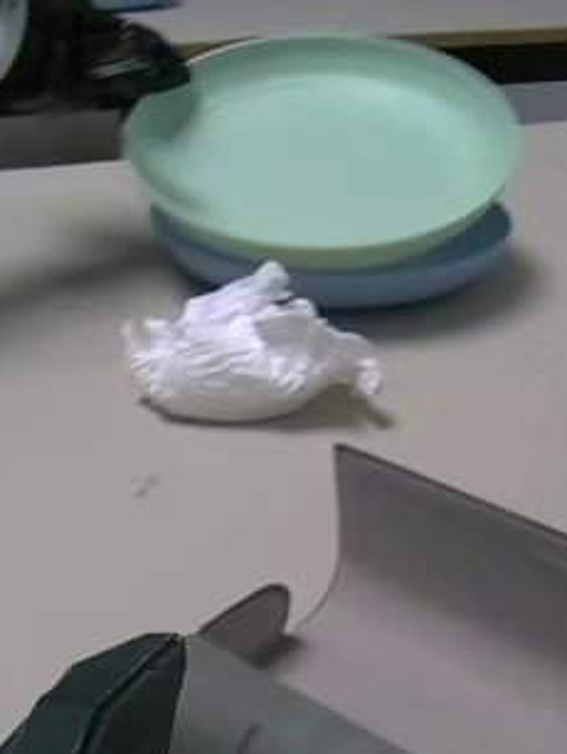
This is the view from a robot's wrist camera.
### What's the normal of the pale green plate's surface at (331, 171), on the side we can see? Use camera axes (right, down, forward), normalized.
x=0.00, y=-0.64, z=-0.77

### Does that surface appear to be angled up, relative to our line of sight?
yes

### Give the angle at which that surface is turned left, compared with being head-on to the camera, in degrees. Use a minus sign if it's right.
-3

